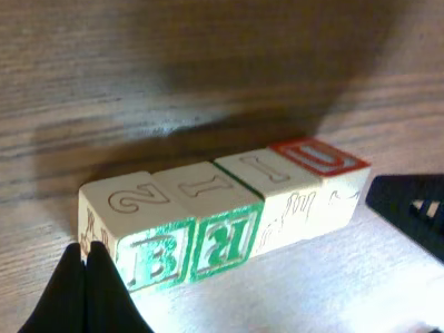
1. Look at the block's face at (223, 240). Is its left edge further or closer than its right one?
closer
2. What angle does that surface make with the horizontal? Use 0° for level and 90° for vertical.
2 deg
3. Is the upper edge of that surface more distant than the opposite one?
no
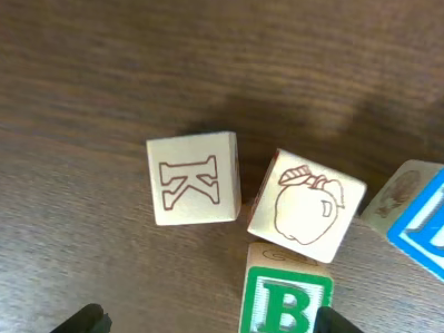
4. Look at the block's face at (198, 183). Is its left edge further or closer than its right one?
further
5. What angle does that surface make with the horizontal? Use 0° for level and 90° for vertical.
1 deg
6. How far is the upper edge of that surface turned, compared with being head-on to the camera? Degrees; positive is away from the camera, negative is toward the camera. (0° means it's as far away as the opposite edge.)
-6
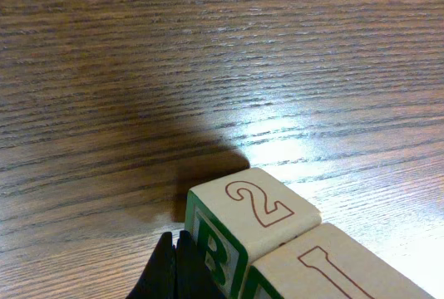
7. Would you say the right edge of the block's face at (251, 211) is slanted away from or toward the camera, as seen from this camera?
away
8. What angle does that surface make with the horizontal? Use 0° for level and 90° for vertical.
83 deg
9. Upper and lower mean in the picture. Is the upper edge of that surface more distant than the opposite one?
yes
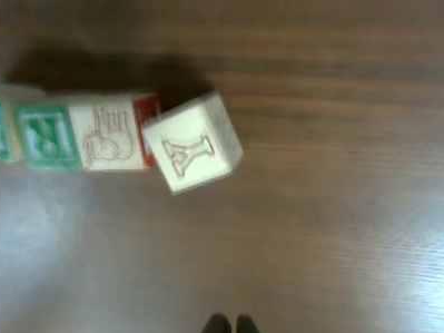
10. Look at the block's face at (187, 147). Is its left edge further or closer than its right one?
further
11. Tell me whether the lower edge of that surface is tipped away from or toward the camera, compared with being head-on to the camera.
away
